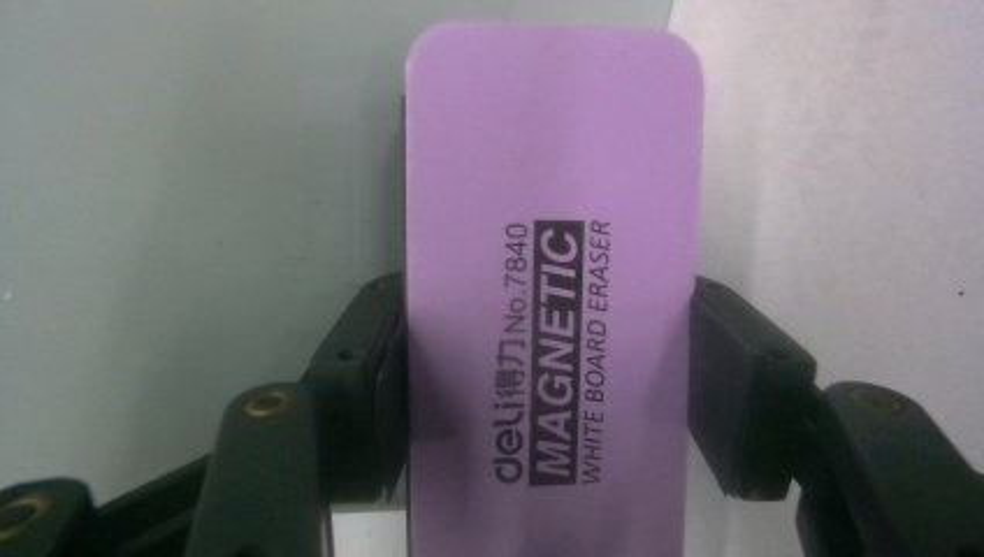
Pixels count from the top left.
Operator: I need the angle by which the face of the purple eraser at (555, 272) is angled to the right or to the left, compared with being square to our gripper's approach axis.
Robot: To the right by 1°.
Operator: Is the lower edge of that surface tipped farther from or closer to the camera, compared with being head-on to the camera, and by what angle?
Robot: Farther from the camera by 5°.
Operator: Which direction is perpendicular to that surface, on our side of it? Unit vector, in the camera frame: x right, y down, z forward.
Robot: x=0.01, y=0.10, z=-1.00
